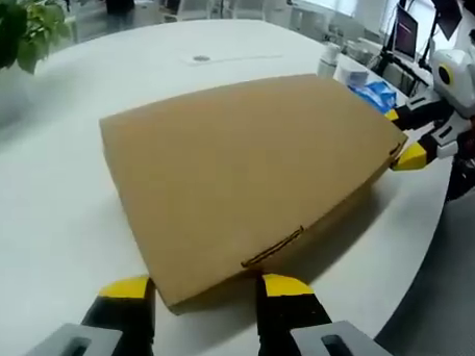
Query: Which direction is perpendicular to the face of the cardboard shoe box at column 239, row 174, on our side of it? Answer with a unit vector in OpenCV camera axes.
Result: [0.15, -0.61, -0.78]
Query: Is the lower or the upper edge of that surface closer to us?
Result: the lower edge
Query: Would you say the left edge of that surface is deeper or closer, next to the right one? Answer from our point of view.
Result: closer
